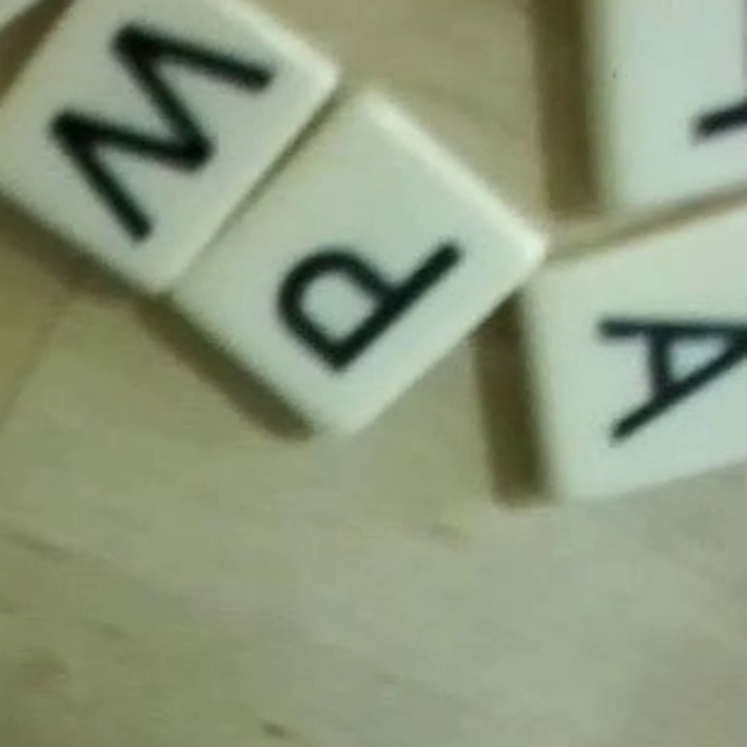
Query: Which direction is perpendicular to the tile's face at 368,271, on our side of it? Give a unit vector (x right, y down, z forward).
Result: [0.24, 0.23, -0.94]
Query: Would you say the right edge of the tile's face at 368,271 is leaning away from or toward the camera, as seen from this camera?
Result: away
